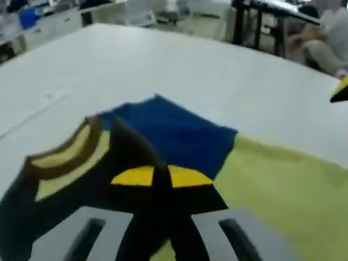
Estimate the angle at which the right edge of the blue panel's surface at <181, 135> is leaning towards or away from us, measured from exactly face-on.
1° towards
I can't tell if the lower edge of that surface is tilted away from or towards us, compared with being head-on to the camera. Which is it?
towards
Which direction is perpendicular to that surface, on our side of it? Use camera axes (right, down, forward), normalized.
[-0.04, -0.69, -0.72]
